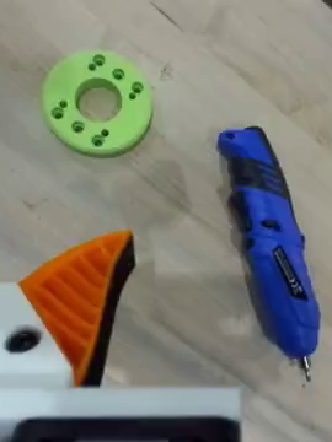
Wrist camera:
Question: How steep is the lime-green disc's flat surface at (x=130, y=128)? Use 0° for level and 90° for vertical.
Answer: 1 degree

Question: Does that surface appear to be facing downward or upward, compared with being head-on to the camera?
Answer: up

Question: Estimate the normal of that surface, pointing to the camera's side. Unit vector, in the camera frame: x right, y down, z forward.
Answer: x=0.12, y=-0.07, z=-0.99

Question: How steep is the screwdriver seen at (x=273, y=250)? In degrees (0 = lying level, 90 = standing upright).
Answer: 11 degrees

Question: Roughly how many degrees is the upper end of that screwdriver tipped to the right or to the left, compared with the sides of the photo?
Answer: 15 degrees left

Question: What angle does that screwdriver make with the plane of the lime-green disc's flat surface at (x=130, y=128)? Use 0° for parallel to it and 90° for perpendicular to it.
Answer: 11 degrees

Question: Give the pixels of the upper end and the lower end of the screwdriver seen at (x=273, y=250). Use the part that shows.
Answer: (x=241, y=126) and (x=308, y=381)

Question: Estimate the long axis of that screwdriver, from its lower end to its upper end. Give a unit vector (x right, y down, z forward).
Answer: x=-0.20, y=-0.95, z=0.23

